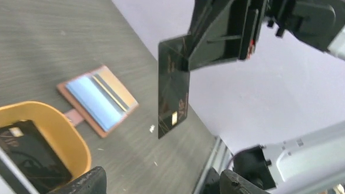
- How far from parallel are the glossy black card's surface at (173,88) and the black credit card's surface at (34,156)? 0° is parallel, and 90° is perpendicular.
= 49 degrees
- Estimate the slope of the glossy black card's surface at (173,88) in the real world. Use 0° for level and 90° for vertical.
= 49 degrees
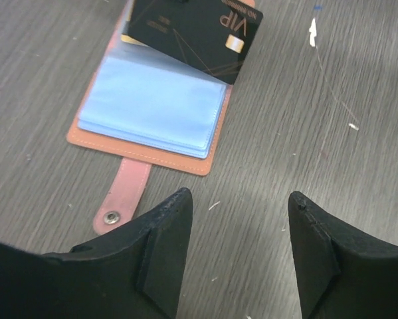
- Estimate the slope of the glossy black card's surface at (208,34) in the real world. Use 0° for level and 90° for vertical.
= 37 degrees
